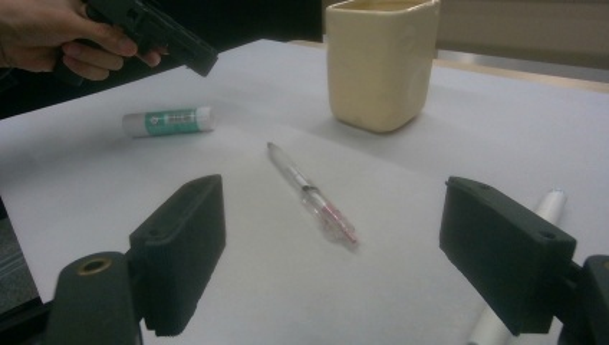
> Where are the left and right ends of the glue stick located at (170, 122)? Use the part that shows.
(122, 126) and (214, 118)
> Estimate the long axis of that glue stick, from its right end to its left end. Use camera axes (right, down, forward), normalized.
[-1.00, 0.08, 0.01]
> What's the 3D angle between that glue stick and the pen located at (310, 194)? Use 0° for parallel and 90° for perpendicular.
64 degrees
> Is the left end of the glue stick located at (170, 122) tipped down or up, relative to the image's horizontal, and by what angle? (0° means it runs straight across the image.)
down by 5 degrees
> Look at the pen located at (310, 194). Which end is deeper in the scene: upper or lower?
upper
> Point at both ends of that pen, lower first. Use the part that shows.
(355, 245) and (267, 144)
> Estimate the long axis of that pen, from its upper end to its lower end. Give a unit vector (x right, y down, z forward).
[0.47, 0.51, -0.72]
